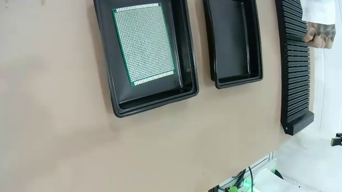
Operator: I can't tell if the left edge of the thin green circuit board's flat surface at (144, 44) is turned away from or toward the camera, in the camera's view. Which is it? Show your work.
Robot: Normal (right, down, forward): x=0.51, y=0.09, z=-0.86
Result: Toward
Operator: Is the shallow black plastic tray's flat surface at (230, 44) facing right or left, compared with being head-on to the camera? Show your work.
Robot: Normal (right, down, forward): x=0.48, y=0.09, z=-0.87
Result: Right
